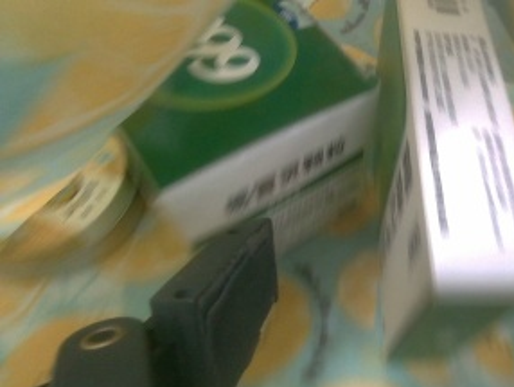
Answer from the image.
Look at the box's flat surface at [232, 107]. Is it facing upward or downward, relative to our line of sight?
Upward
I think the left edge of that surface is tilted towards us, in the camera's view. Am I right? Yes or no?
No
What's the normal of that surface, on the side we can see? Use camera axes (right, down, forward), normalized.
[-0.13, -0.51, -0.85]
